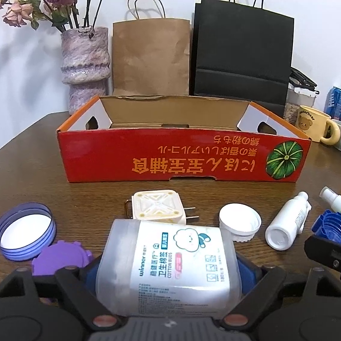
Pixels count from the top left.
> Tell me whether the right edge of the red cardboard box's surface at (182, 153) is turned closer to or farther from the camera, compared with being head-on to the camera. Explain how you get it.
Normal (right, down, forward): [0.09, 0.53, -0.85]
Result: Farther from the camera
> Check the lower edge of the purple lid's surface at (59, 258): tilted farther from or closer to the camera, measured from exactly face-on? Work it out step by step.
Normal (right, down, forward): [0.03, -0.88, -0.47]
Result: Closer to the camera
